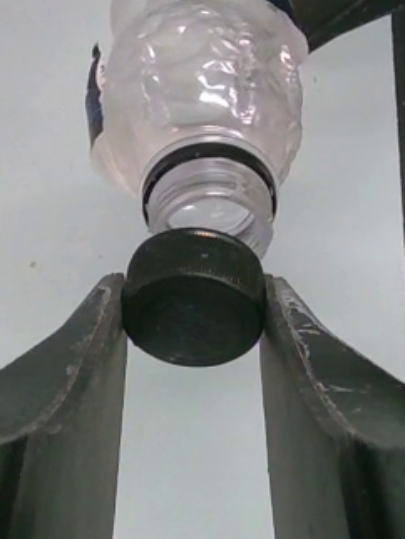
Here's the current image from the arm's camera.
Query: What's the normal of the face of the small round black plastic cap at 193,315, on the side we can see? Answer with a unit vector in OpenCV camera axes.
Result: x=-0.07, y=0.64, z=-0.76
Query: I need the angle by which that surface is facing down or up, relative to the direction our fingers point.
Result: 16° up.
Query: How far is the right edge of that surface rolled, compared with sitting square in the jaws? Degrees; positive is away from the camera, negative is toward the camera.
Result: -4
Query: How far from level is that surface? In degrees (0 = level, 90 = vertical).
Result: 52°.
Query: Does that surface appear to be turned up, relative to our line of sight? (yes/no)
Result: No.
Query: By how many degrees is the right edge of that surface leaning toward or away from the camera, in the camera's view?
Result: 6° toward.
